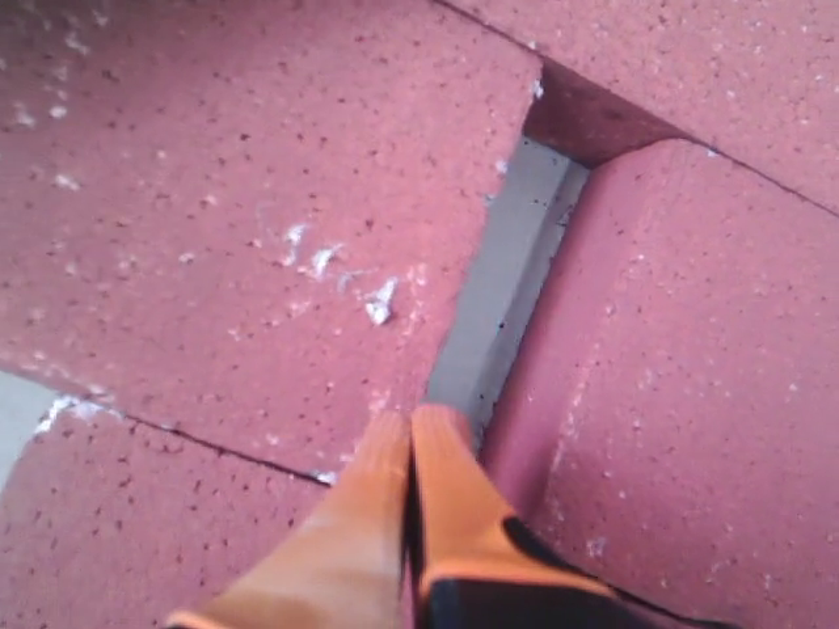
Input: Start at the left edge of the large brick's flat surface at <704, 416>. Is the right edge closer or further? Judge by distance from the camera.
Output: further
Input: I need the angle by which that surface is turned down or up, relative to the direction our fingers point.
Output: up by 22 deg
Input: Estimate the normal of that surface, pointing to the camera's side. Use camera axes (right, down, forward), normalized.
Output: x=0.21, y=0.02, z=-0.98
